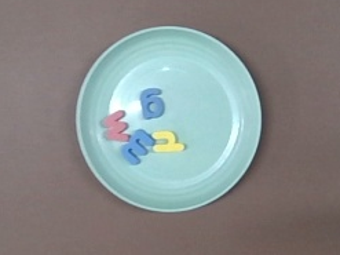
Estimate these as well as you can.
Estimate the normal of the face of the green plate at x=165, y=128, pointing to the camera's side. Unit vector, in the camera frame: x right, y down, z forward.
x=-0.05, y=0.02, z=-1.00
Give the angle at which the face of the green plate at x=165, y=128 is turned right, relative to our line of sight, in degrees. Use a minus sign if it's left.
-3
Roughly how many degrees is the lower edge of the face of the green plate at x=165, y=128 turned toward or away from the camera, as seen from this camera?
away by 1°
